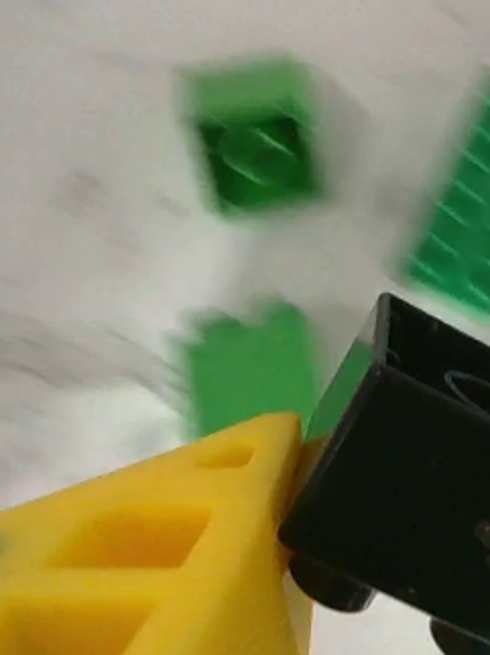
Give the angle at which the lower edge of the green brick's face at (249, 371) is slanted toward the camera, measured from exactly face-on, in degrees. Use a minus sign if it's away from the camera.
1

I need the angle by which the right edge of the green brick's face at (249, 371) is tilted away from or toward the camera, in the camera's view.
4 degrees toward

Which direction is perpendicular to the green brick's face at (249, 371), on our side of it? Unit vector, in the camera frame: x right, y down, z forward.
x=-0.08, y=-0.07, z=-0.99

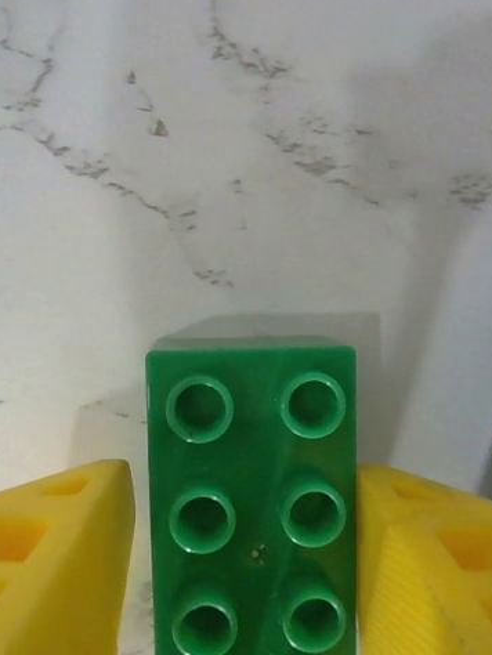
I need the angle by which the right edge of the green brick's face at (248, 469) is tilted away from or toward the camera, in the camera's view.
3 degrees away

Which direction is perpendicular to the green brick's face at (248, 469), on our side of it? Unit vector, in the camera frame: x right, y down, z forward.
x=0.05, y=0.08, z=-1.00

